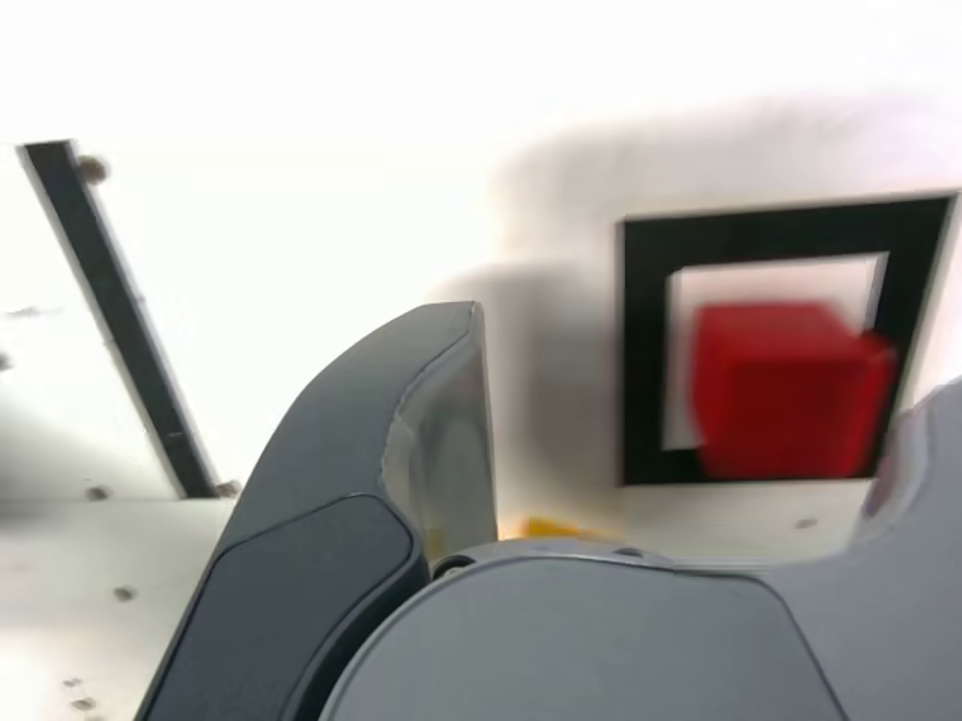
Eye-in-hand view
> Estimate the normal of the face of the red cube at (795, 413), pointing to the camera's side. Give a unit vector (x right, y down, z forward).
(-0.12, 0.49, -0.86)
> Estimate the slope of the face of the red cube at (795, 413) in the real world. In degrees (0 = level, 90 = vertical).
2°
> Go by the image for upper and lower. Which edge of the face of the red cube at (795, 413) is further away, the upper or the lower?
lower
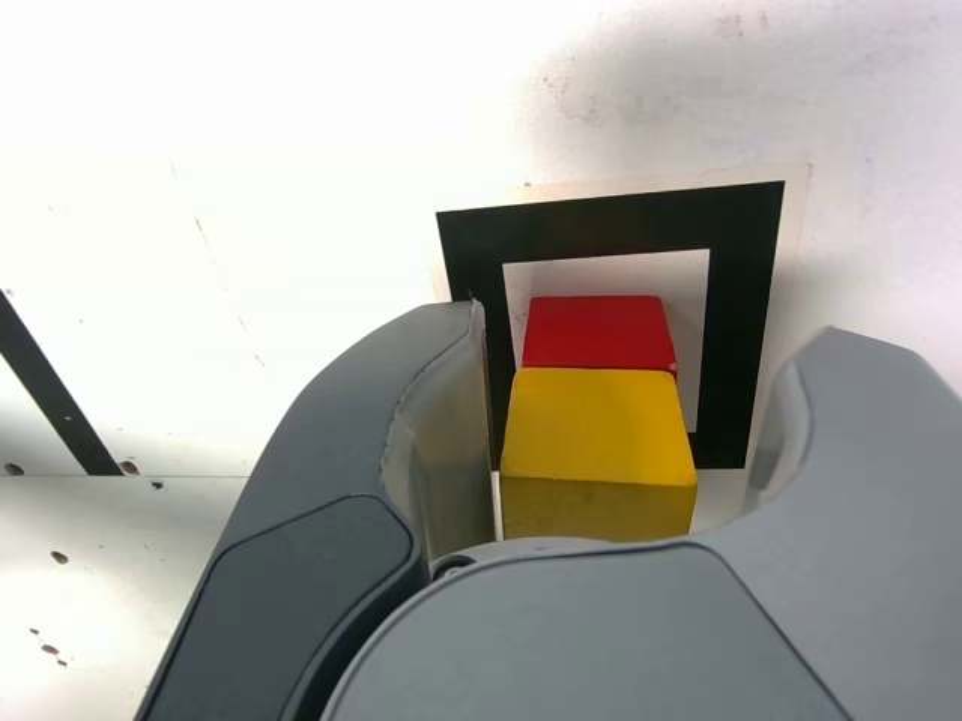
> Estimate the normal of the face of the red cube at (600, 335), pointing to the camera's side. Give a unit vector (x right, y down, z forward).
(-0.10, -0.83, -0.55)
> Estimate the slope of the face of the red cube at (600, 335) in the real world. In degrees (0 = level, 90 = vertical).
90°
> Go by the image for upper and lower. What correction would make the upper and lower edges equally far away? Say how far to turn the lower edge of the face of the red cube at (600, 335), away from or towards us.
turn it 59° away from us
